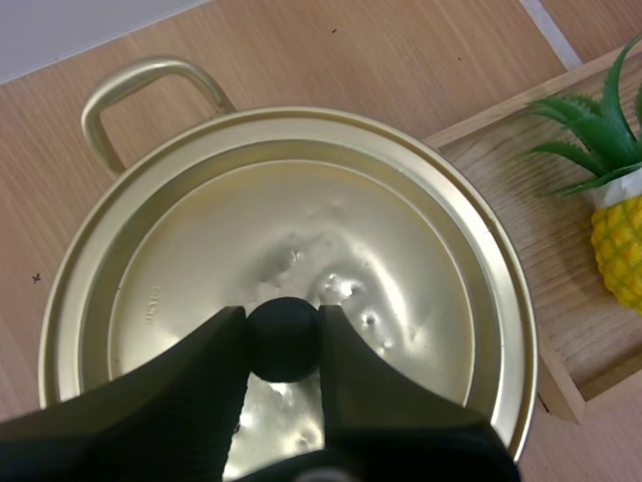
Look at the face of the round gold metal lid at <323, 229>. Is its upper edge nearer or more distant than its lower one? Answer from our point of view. more distant
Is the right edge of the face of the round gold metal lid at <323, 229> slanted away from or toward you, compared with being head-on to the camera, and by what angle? 0 degrees
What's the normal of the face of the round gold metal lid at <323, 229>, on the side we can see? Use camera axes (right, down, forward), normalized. x=0.00, y=-0.11, z=-0.99
